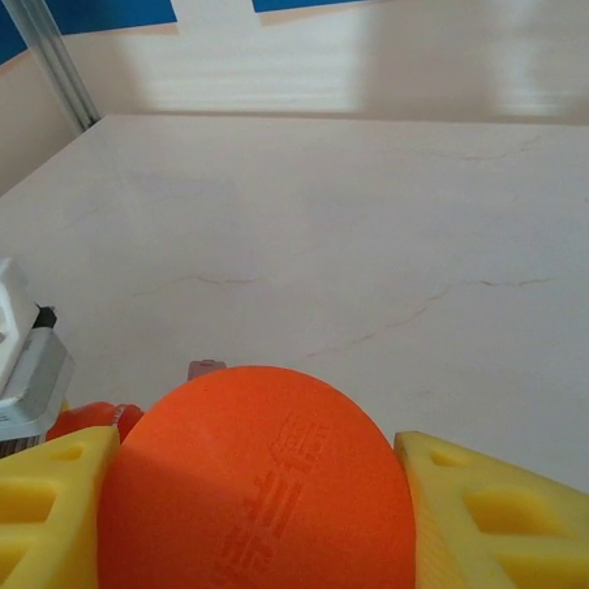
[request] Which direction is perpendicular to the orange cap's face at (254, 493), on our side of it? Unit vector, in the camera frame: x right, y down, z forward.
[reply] (0.11, -0.49, -0.86)
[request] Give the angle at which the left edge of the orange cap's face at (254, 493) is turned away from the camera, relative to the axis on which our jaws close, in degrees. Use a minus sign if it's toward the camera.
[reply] -2
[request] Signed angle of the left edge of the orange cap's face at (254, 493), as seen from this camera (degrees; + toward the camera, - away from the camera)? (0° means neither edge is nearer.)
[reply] 2
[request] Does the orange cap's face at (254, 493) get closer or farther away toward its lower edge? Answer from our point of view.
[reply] Closer.
